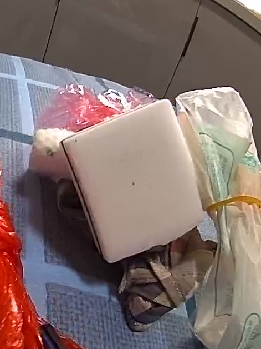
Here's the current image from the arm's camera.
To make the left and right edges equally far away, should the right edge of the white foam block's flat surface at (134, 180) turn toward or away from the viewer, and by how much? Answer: Turn it toward the viewer by 21 degrees.
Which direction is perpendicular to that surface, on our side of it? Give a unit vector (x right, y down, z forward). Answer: (0.34, 0.08, -0.94)
